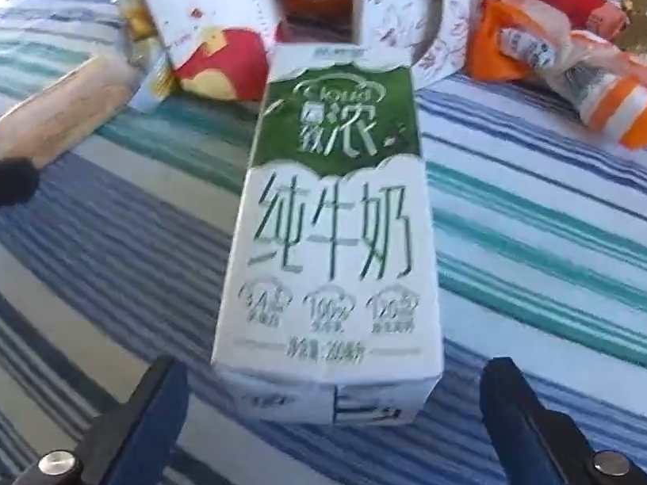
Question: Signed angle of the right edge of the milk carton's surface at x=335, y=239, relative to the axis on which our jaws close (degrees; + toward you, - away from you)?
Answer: 1

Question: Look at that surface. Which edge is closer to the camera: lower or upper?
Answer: Lower.

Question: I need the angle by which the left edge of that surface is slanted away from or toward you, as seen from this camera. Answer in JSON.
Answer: {"direction": "away", "degrees": 1}

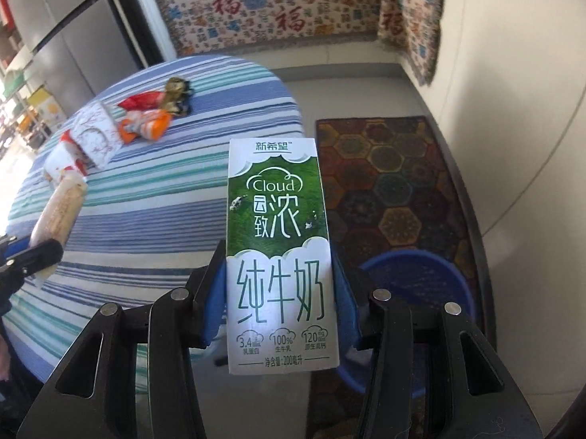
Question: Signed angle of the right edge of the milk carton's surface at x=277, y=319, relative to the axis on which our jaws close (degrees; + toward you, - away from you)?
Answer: -5

